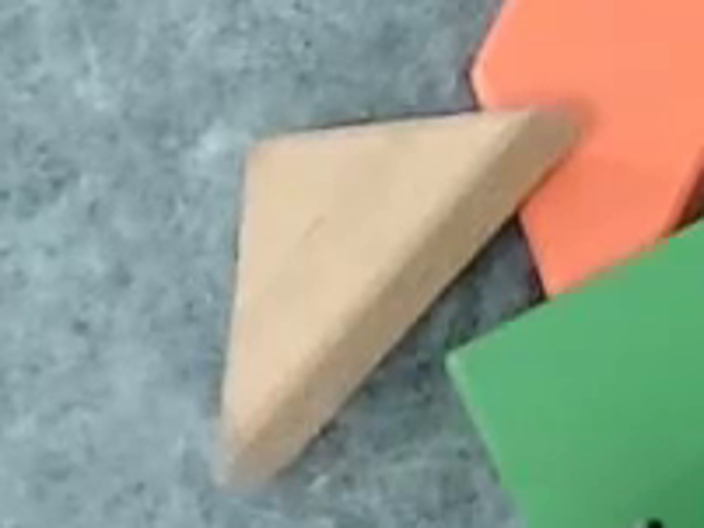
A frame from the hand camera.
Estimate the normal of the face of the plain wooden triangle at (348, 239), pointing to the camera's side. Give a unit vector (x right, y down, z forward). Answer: (-0.56, -0.32, -0.76)
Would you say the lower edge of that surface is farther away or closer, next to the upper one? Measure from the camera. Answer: Closer.
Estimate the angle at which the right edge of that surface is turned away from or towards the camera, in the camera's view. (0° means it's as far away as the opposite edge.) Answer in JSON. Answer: {"direction": "towards", "degrees": 37}
